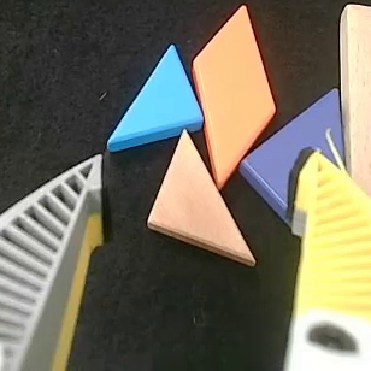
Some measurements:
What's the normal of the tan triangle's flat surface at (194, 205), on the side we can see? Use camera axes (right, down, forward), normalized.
x=0.11, y=-0.27, z=-0.96

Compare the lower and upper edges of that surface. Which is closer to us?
Lower.

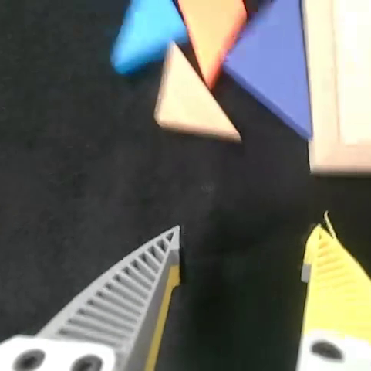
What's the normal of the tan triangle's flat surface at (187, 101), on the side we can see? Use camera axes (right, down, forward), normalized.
x=-0.09, y=-0.10, z=-0.99

